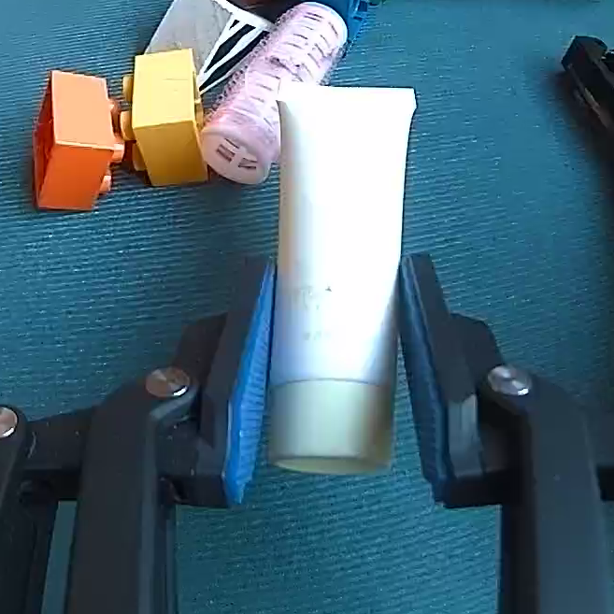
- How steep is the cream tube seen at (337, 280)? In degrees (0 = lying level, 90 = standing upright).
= 17 degrees
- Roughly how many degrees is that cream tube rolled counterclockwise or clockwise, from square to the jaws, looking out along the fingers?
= Clockwise by 4 degrees
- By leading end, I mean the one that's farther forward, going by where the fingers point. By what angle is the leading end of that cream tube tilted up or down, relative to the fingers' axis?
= Up by 50 degrees
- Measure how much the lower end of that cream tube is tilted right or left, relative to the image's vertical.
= Left by 3 degrees
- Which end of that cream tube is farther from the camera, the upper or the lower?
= Upper
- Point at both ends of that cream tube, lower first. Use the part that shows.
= (325, 473) and (348, 85)
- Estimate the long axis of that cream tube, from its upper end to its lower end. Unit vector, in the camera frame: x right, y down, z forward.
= x=-0.07, y=0.99, z=-0.12
